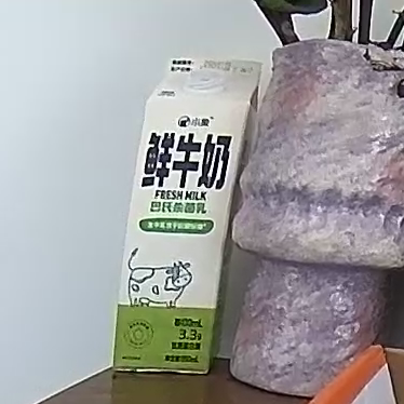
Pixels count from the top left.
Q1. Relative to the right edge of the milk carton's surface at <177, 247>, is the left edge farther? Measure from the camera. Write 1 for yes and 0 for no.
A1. 1

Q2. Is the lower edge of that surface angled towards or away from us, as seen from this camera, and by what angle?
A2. 3 degrees away from us

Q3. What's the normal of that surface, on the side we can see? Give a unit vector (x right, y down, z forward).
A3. [-0.15, 0.00, -0.99]

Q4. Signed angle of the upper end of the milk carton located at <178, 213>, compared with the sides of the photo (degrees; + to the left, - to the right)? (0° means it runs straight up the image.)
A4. -10

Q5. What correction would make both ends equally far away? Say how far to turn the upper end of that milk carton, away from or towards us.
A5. turn it 1 degree away from us

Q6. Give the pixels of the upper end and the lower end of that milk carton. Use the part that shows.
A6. <211, 58> and <156, 371>

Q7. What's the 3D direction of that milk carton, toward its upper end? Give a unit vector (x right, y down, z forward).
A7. [0.12, -0.99, -0.01]

